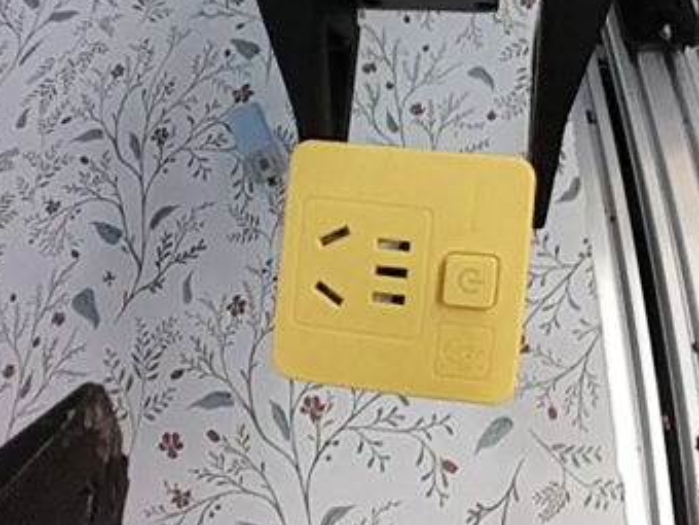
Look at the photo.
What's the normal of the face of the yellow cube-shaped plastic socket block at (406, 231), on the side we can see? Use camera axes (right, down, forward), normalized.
[-0.23, 0.03, -0.97]

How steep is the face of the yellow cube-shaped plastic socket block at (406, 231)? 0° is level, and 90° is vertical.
25 degrees

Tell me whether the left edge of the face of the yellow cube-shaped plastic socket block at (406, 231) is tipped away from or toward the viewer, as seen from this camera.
away from the viewer

